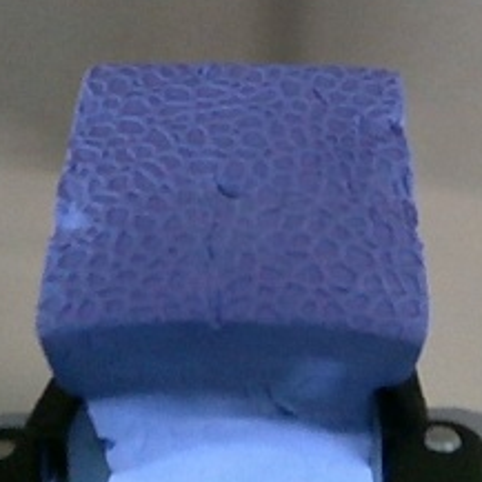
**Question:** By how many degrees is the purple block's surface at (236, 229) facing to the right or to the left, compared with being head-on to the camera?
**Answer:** Left by 4 degrees

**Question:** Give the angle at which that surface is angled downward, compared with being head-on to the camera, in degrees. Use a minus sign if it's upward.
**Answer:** -39

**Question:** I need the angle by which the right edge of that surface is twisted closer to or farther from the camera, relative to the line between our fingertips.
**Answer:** 0 degrees

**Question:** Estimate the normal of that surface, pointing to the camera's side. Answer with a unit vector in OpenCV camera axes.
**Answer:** [-0.05, -0.62, -0.78]

